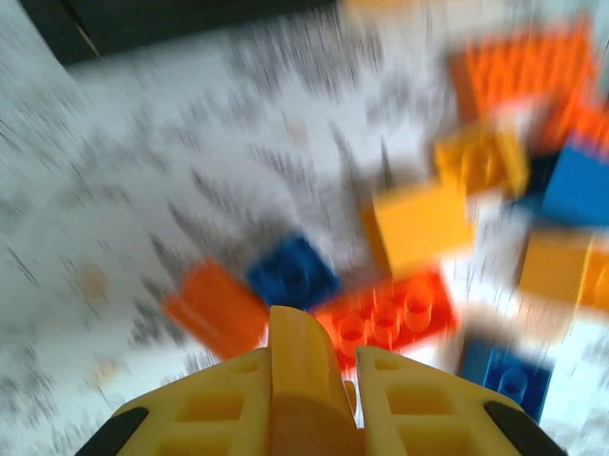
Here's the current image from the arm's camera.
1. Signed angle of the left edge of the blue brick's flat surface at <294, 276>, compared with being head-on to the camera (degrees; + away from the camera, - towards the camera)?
0
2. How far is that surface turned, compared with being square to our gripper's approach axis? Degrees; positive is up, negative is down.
30
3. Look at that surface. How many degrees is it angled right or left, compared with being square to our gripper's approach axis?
right by 3°
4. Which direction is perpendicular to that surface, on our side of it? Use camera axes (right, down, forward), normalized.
[0.03, -0.08, -1.00]
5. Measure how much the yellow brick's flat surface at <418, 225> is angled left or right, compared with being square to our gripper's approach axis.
right by 2°
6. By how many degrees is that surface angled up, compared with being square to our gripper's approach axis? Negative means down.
29
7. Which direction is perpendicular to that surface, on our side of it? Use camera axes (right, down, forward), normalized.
[0.01, -0.05, -1.00]
